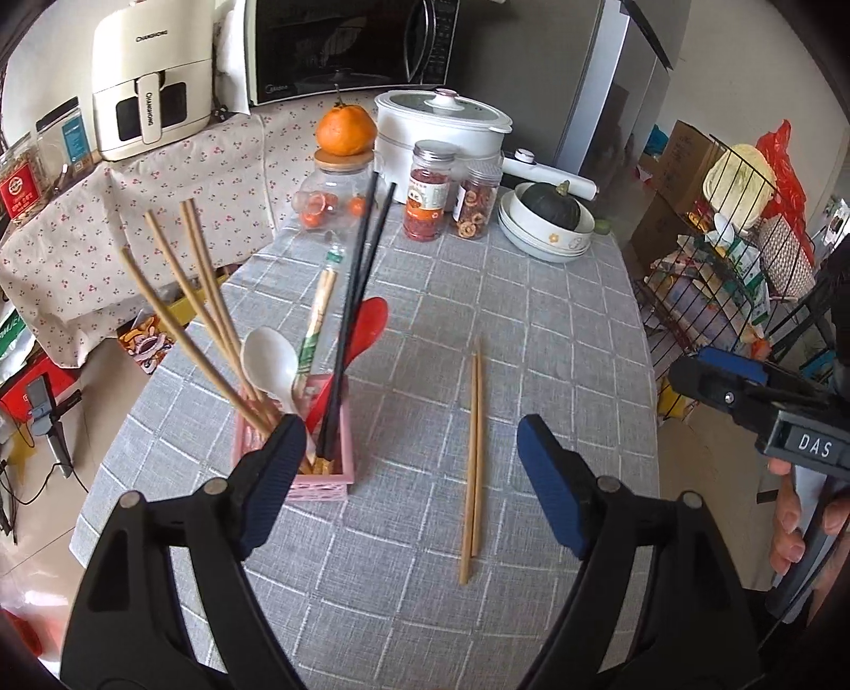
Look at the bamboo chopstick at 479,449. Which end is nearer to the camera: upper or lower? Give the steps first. Ends: upper 478,340; lower 475,556
Axis, lower to upper (right, down, forward): (0.07, -0.80, 0.60)
Result: Lower
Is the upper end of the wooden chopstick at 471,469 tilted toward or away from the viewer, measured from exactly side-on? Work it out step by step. Ends: upper 474,352; lower 463,584
Axis, lower to upper (right, down, forward): (0.09, -0.79, 0.60)
Result: Away
